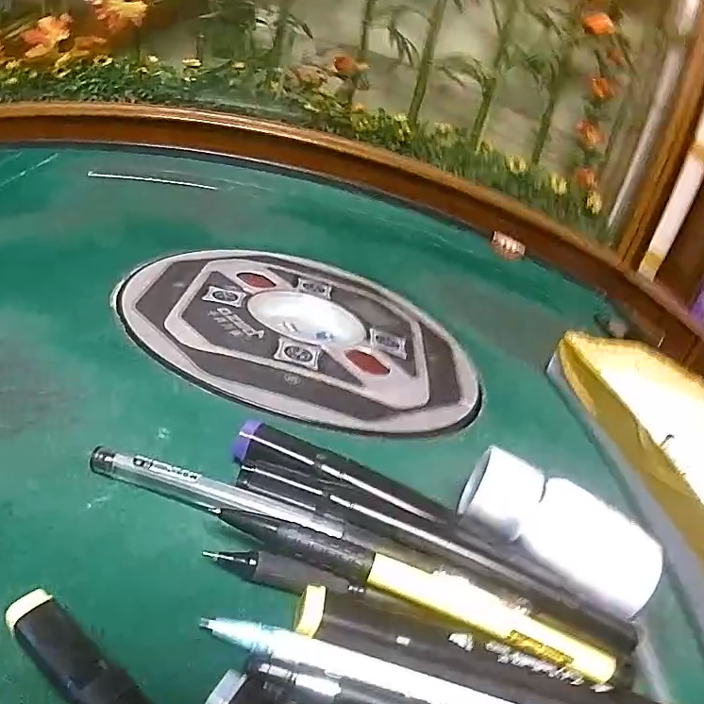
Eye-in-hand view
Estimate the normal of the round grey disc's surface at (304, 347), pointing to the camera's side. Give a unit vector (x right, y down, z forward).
x=0.31, y=-0.84, z=-0.44
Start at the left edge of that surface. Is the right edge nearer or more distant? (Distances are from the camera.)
More distant.
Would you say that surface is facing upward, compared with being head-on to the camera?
Yes.
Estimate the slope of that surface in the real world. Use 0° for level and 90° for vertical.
0°.
